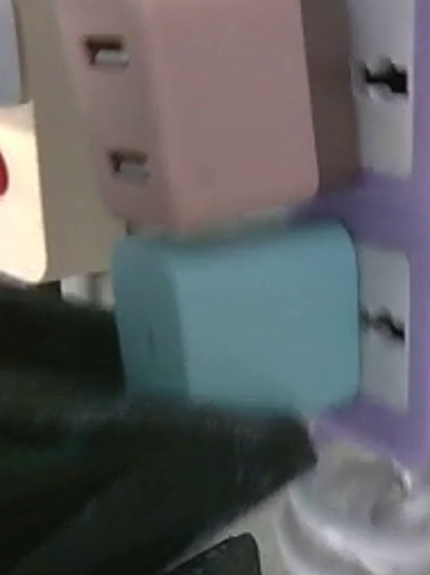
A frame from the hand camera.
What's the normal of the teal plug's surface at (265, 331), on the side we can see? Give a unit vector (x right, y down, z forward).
x=0.45, y=0.20, z=-0.87
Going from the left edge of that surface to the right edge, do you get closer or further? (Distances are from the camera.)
further
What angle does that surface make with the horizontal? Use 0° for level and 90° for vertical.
73 degrees
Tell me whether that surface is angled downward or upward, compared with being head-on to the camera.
down
